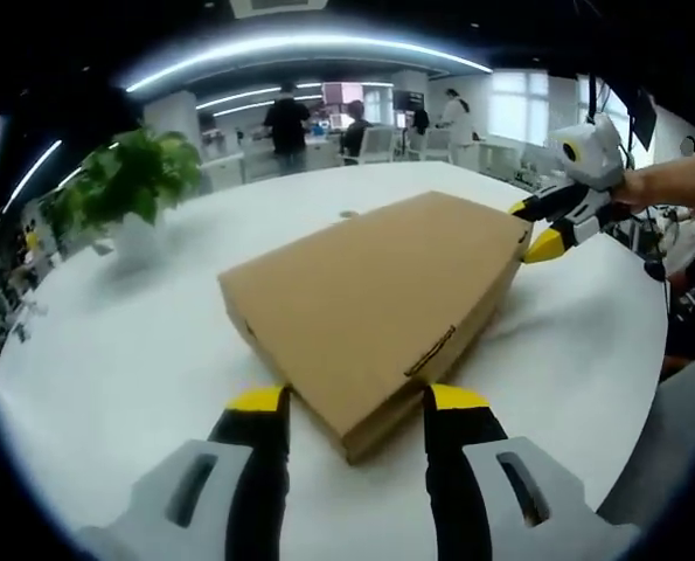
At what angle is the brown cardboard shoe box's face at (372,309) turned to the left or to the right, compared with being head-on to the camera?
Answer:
0°
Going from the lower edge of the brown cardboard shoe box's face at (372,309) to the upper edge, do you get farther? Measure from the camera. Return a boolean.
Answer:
True
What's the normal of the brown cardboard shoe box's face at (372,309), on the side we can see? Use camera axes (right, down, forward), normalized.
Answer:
(-0.06, -0.79, -0.61)
